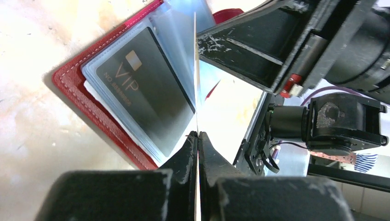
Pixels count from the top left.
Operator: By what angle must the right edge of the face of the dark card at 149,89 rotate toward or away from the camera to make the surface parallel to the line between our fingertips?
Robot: Turn it toward the camera by 54 degrees.
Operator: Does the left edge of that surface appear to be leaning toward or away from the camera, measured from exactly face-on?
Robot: Toward.
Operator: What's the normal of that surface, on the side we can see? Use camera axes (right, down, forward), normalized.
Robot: (0.80, 0.04, -0.60)
